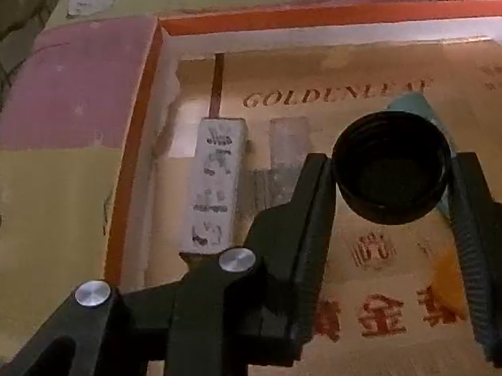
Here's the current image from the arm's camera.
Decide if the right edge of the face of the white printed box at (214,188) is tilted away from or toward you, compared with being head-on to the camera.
Toward me
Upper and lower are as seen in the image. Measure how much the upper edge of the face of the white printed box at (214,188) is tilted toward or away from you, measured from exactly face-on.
30 deg away from me
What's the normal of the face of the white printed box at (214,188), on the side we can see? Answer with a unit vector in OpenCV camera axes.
[-0.16, -0.49, -0.86]
